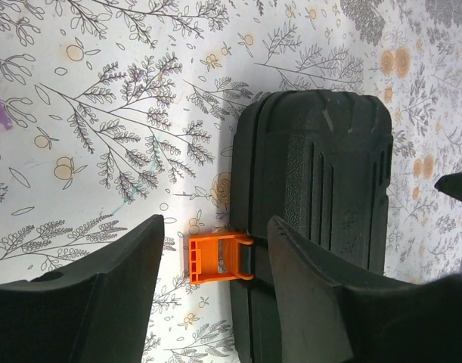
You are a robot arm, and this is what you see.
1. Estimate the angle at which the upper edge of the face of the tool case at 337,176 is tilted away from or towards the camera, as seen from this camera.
Towards the camera by 7 degrees.
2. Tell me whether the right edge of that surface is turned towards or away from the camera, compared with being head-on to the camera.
Away from the camera.
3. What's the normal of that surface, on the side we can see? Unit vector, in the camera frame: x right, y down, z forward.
[0.60, 0.08, -0.79]
